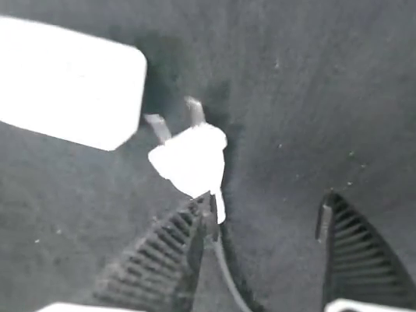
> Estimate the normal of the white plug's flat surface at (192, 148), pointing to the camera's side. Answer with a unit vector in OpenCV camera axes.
[-0.18, 0.30, -0.94]
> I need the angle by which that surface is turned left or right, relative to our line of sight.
13° left
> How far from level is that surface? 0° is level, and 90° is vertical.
7°
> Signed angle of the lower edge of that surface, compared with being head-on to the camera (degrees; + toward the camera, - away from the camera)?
-17
